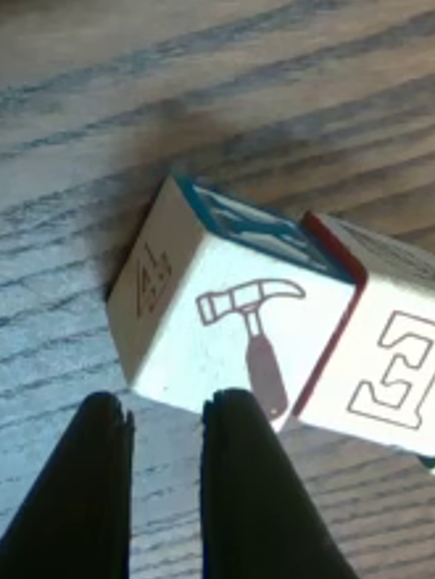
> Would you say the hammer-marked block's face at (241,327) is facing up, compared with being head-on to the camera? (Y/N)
N
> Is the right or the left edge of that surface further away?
The right edge
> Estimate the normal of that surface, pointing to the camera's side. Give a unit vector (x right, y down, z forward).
x=0.24, y=0.43, z=-0.87
